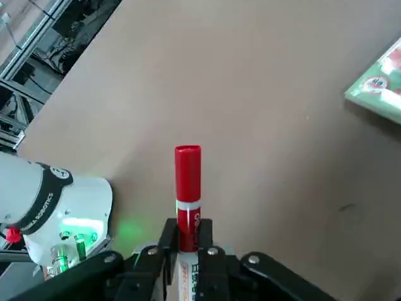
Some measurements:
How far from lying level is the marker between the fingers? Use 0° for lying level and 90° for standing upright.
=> 32°
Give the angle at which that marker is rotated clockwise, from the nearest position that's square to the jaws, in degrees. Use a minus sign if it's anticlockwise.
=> 1
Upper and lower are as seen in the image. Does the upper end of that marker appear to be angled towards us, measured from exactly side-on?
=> yes
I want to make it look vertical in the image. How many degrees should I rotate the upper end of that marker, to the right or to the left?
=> 0°
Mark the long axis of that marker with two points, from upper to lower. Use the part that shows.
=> [188, 145] and [187, 300]
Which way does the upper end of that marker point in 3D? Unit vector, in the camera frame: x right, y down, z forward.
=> x=0.01, y=-0.98, z=-0.22
